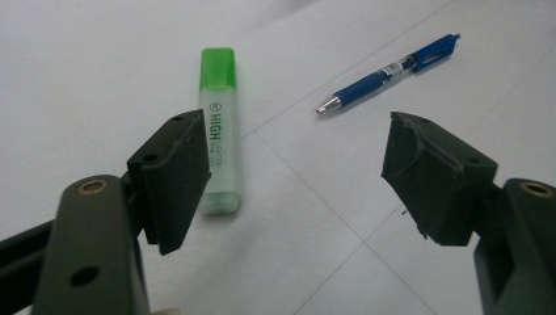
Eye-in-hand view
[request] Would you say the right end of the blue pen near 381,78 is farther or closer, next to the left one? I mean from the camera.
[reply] Farther.
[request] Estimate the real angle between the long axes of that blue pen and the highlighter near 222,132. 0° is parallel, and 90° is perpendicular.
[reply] 67 degrees.
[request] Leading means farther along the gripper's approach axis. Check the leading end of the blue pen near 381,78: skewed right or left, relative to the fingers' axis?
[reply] Right.
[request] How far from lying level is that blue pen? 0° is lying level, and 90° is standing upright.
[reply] 0 degrees.
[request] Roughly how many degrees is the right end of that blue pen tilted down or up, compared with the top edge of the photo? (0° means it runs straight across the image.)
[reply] Up by 27 degrees.
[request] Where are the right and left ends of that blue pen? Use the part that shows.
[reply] 460,38 and 316,111
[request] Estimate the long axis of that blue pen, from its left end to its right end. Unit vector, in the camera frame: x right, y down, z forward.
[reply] (0.84, -0.45, 0.31)
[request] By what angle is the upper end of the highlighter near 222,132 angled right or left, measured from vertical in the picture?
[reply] Left by 6 degrees.
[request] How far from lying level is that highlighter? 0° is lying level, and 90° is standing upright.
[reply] 0 degrees.
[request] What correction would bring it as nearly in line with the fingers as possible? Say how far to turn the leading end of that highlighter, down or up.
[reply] Turn it down by 43 degrees.
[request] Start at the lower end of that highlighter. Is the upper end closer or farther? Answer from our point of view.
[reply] Farther.
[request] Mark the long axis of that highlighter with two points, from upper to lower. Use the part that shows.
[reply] 213,47 and 230,212
